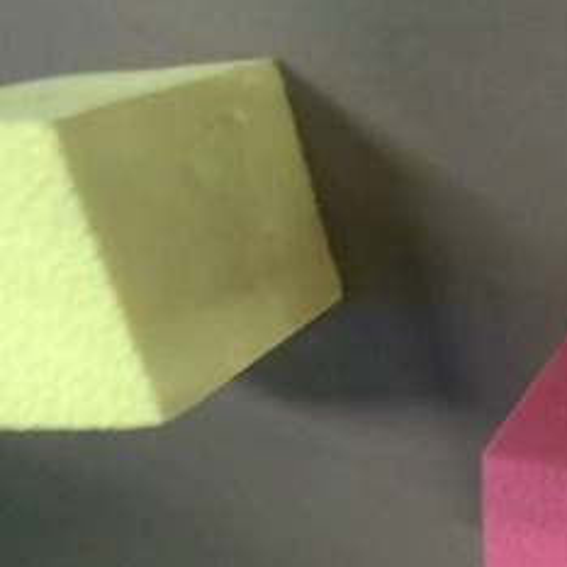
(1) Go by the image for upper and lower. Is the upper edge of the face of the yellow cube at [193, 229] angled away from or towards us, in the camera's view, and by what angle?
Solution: 5° away.
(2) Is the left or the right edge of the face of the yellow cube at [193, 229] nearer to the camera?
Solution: Left.
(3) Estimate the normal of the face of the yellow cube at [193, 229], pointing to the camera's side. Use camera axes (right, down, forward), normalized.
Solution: [0.78, -0.03, -0.62]
